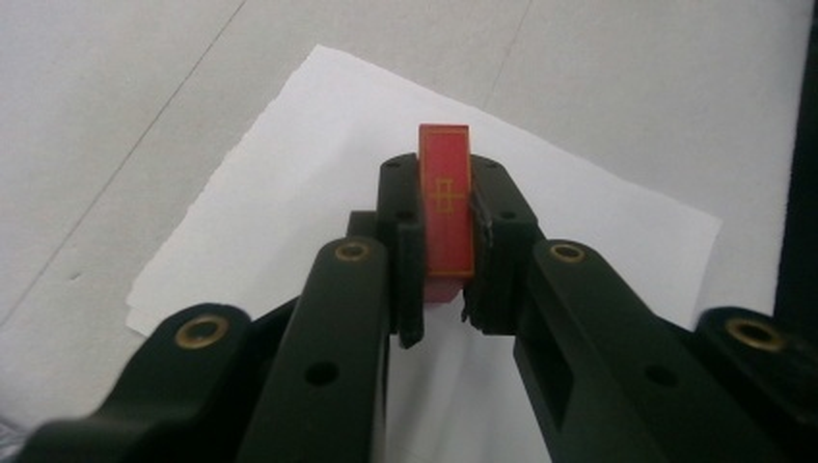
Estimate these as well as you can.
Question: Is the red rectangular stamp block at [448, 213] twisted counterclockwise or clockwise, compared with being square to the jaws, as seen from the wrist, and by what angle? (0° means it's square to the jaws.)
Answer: 2 degrees CCW

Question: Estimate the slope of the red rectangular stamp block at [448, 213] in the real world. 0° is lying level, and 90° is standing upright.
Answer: 7 degrees

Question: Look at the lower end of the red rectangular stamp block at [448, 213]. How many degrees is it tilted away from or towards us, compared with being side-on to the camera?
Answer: 13 degrees towards

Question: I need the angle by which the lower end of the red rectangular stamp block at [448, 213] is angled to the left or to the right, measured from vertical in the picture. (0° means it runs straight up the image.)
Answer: 2 degrees right

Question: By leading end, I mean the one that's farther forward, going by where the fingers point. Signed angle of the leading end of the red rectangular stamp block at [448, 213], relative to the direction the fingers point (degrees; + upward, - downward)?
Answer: 62

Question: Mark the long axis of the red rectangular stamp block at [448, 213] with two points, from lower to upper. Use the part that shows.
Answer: [451, 301] and [444, 123]

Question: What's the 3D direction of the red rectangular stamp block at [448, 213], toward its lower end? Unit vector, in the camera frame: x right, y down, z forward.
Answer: x=0.02, y=0.98, z=-0.18

